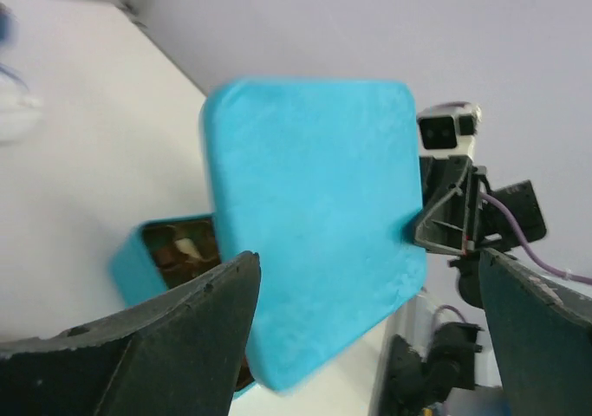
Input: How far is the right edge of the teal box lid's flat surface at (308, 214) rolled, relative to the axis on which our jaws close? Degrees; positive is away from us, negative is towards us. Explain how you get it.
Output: Normal (right, down, forward): [0.62, 0.03, -0.78]
Line between the fingertips: [0.98, -0.01, -0.20]
Result: 50
